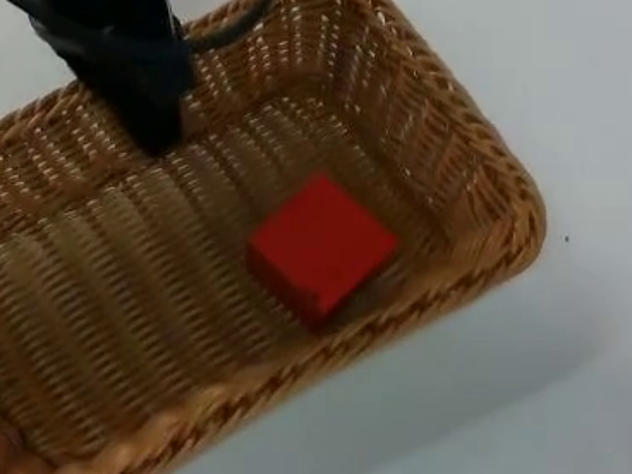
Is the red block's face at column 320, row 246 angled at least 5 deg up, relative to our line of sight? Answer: yes
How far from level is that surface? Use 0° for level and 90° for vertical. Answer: 4 deg
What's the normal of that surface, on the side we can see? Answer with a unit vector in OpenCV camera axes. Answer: x=0.10, y=-0.38, z=-0.92
